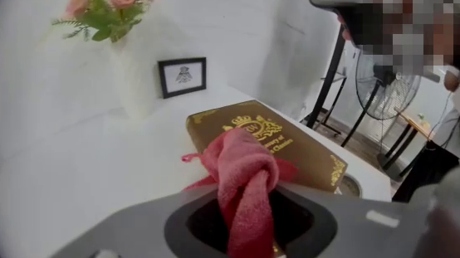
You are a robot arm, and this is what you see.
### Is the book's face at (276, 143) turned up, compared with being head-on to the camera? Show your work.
Normal (right, down, forward): [0.03, -0.77, -0.64]
Result: Yes.

